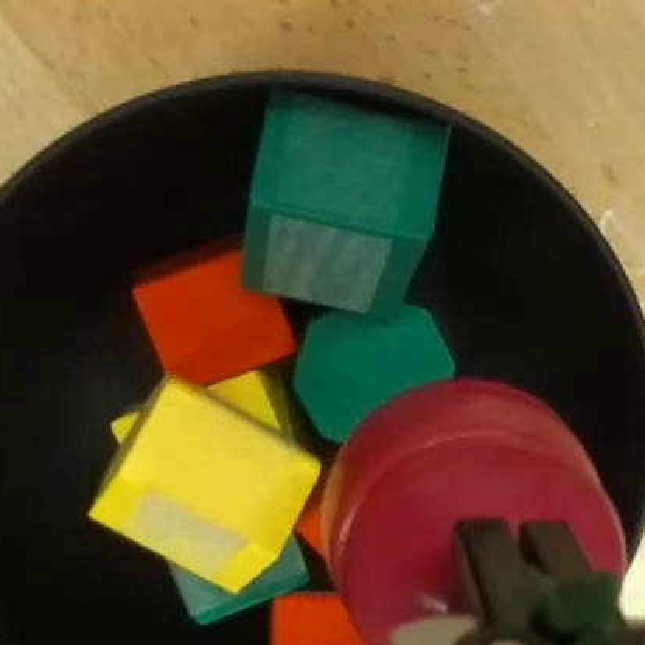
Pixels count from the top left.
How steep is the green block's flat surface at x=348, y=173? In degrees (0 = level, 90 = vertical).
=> 19°.
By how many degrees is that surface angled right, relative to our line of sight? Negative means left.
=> 8
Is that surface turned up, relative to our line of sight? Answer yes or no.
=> Yes.
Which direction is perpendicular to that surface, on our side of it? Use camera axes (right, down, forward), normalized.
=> x=0.12, y=-0.07, z=-0.99
